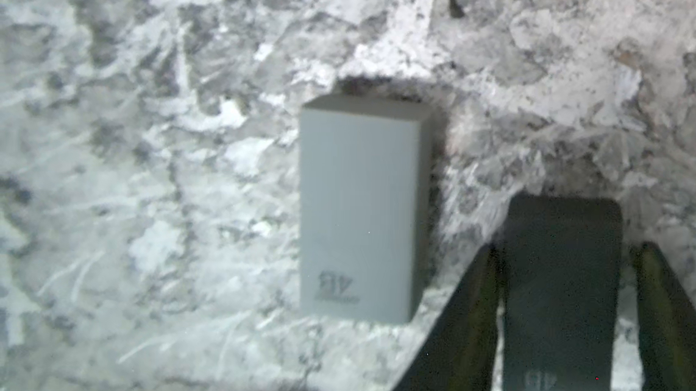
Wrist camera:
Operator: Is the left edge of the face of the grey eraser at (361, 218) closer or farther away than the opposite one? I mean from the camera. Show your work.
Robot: Normal (right, down, forward): x=-0.43, y=0.44, z=-0.79
Result: farther away
